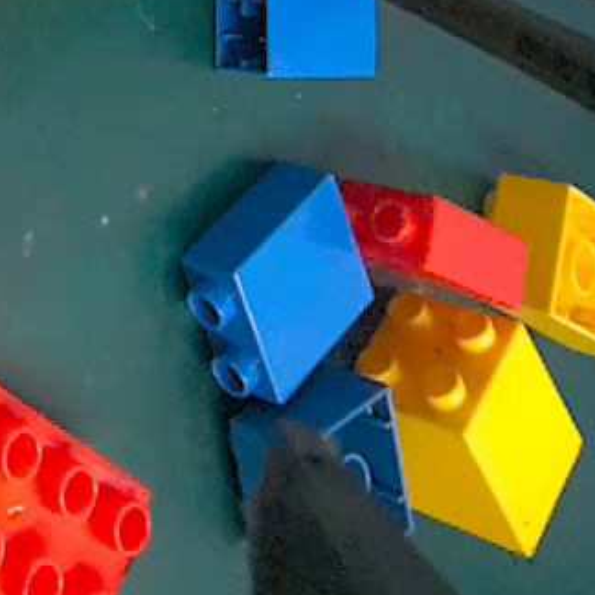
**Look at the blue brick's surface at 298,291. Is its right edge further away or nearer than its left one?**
Further away.

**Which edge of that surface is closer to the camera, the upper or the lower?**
The upper edge.

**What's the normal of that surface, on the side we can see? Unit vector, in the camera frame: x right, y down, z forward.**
[0.77, 0.19, -0.61]

